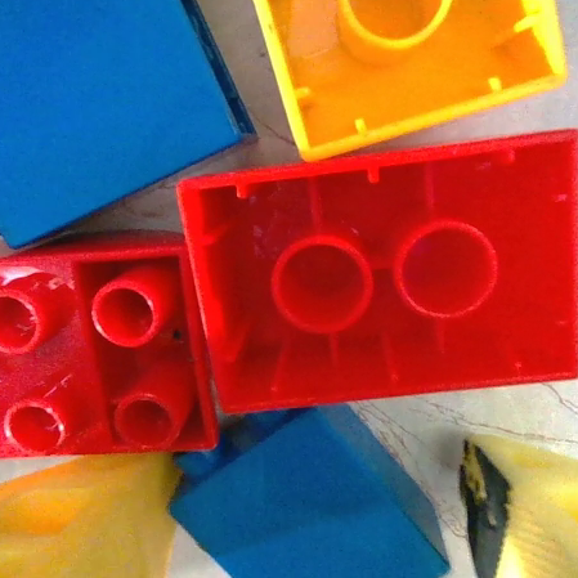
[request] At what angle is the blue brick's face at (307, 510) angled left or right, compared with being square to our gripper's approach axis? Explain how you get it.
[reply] Normal (right, down, forward): (-0.09, 0.29, -0.95)
Fingers: (0.05, -0.47, 0.88)
Result: 2° left
